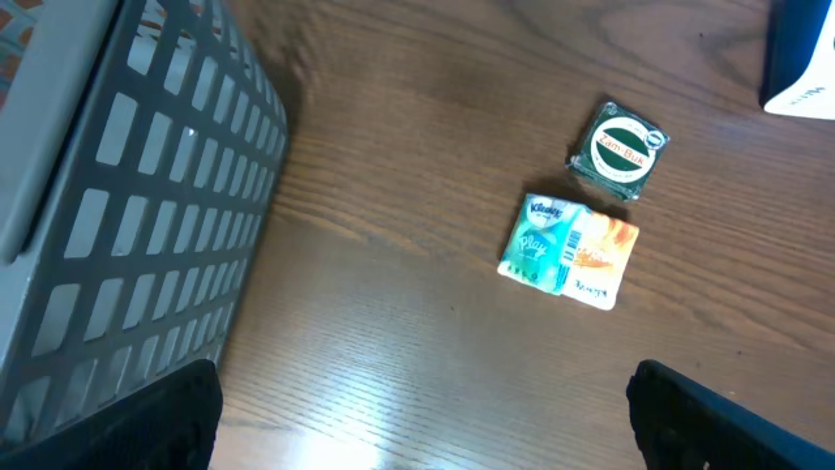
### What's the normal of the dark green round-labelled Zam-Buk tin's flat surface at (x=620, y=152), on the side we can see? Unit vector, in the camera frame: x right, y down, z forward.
x=-0.02, y=-0.03, z=-1.00

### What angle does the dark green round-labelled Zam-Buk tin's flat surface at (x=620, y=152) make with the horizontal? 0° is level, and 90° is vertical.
1°

